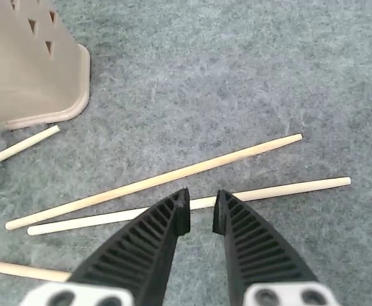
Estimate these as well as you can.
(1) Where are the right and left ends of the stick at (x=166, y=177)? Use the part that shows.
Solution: (x=301, y=135) and (x=6, y=227)
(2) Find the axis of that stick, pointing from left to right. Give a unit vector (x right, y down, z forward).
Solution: (0.95, -0.30, -0.04)
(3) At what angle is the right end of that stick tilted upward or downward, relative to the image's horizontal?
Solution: 17 deg up
